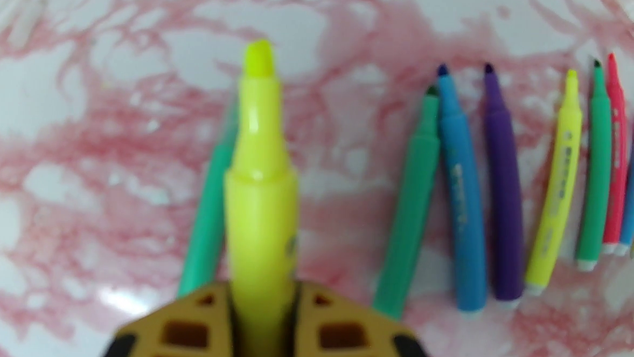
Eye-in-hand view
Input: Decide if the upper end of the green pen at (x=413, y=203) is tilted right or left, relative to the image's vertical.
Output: Right.
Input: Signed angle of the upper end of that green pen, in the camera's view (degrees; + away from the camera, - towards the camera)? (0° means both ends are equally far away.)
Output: 3
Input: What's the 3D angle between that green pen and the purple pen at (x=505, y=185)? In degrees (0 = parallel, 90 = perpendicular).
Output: 17 deg.
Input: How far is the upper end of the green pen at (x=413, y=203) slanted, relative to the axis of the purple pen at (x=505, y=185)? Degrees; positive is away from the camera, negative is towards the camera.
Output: 4
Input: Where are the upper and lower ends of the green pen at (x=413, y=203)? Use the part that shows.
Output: (x=431, y=85) and (x=383, y=316)
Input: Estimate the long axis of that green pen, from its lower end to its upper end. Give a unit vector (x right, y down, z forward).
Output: x=0.22, y=-0.97, z=0.07
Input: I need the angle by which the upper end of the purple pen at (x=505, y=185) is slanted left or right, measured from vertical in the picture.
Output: 5 deg left.
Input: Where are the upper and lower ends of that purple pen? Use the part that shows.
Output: (x=486, y=63) and (x=505, y=306)
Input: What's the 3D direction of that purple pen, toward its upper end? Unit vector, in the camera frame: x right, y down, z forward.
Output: x=-0.07, y=-0.99, z=0.07
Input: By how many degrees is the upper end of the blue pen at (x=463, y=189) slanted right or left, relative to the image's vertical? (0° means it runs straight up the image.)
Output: 7 deg left.
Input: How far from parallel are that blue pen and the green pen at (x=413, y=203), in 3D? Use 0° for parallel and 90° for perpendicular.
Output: 20 deg.
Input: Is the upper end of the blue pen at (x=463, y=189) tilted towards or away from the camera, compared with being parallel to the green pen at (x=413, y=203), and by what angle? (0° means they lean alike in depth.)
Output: 8 deg towards.
